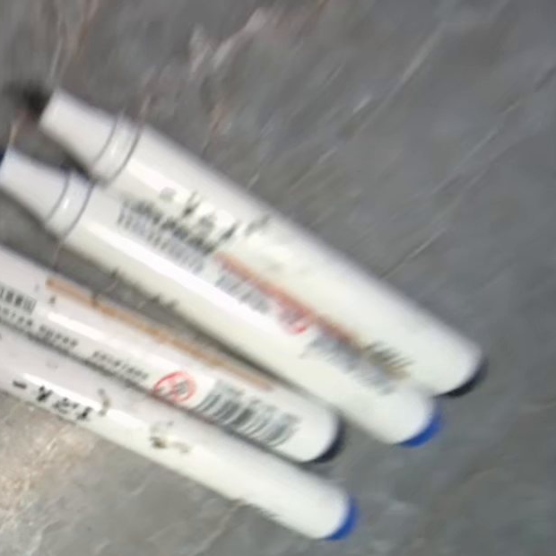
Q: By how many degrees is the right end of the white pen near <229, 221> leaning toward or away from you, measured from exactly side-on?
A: away from me by 30°
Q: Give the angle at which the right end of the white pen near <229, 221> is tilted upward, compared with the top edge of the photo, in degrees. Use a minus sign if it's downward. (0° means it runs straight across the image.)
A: -33
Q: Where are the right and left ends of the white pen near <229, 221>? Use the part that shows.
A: <477, 379> and <26, 91>
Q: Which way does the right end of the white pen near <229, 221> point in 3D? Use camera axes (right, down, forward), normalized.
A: (0.70, 0.49, 0.52)
